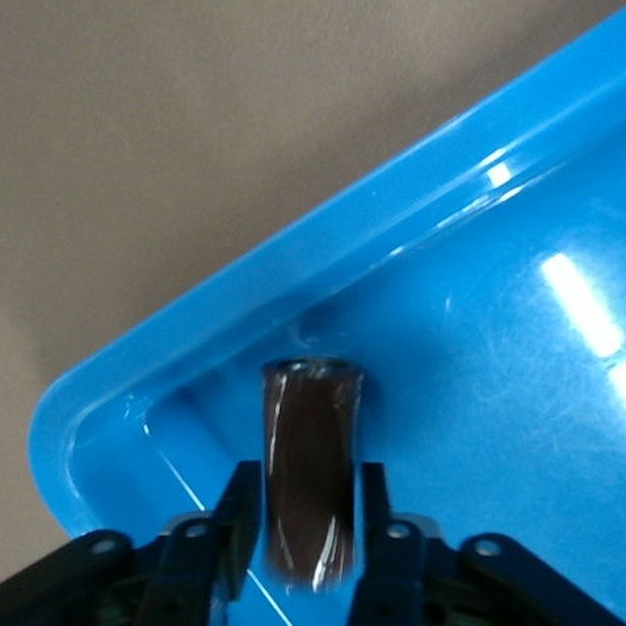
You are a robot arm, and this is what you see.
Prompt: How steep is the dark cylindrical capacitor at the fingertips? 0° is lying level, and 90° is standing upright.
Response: 12°.

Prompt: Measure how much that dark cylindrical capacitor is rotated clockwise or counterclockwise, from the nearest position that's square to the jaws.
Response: 4° clockwise.

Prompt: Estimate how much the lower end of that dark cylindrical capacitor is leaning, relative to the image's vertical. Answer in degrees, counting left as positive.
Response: 3

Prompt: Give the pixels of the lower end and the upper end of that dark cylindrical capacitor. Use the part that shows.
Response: (305, 590) and (317, 358)

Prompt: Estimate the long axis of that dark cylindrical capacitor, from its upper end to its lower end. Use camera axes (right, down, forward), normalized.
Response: x=-0.05, y=1.00, z=0.06

